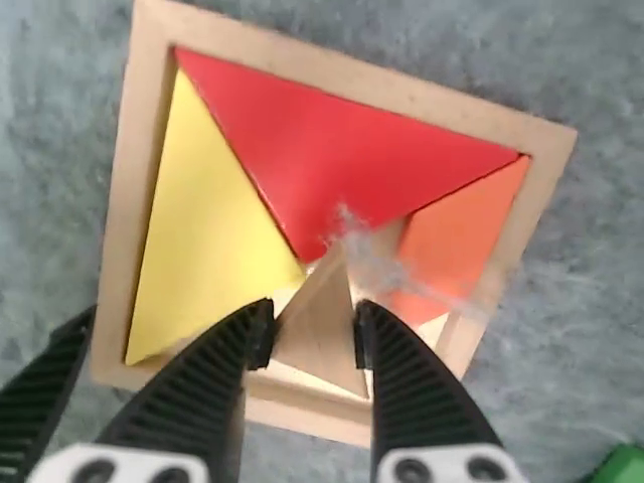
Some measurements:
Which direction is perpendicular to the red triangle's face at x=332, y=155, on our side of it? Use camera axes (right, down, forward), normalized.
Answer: x=-0.06, y=0.35, z=-0.94
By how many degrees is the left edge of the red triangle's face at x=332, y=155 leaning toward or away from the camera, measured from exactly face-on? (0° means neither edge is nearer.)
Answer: Away by 2°
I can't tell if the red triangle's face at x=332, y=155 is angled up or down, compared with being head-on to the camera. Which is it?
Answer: Down
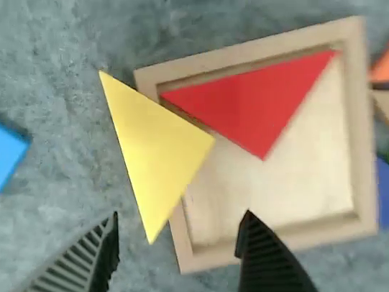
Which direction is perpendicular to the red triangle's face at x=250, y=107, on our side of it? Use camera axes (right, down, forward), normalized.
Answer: x=0.09, y=0.16, z=-0.98
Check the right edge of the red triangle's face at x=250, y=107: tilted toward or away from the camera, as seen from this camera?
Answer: Away
